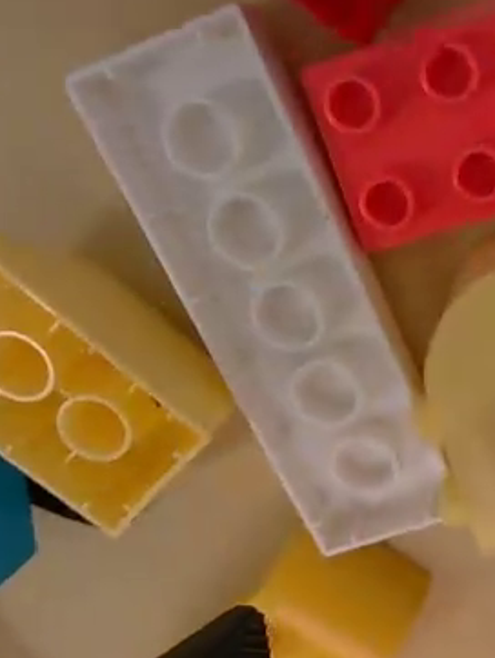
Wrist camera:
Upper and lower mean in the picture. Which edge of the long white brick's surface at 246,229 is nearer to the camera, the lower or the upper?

Upper.

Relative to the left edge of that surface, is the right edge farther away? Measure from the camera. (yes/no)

No.

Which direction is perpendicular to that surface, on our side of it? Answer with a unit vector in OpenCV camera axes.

(-0.38, 0.33, -0.87)

